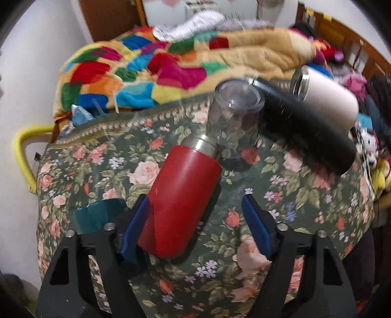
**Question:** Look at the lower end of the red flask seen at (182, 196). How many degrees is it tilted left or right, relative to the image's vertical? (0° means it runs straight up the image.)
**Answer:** 21° left

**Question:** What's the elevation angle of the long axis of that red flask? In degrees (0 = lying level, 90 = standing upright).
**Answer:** 4°

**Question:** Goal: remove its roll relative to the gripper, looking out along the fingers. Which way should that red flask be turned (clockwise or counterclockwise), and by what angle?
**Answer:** Turn it 23° counterclockwise

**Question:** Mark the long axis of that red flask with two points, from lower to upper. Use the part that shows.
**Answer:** (159, 257) and (205, 135)

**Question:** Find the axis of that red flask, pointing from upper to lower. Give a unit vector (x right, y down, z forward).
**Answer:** (-0.34, 0.89, -0.28)

